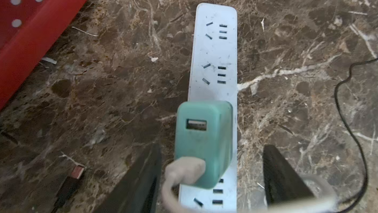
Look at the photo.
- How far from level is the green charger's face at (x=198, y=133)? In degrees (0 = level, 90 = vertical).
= 17 deg
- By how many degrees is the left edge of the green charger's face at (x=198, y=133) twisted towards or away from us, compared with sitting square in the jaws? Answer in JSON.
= {"direction": "away", "degrees": 8}
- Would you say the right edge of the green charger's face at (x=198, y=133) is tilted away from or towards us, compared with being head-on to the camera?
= Towards
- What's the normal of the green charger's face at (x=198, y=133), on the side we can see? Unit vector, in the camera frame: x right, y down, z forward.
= x=-0.25, y=0.00, z=-0.97
